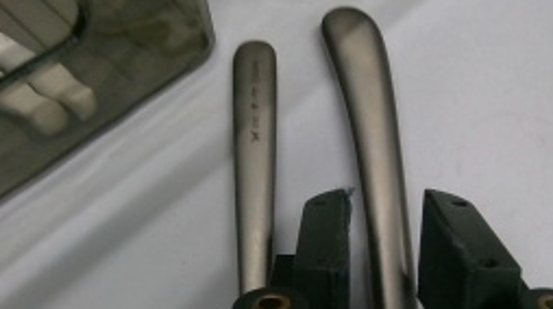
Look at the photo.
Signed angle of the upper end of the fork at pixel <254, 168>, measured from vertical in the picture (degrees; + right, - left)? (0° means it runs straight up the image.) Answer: -1
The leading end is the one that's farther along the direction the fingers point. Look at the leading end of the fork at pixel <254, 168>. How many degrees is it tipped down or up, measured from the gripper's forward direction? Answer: 49 deg up.
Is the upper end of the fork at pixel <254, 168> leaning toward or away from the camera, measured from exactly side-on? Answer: Away.
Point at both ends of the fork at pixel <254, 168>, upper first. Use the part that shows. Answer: <252, 41> and <256, 292>
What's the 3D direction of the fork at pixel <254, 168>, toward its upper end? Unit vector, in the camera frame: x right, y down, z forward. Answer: (-0.03, -0.87, 0.49)
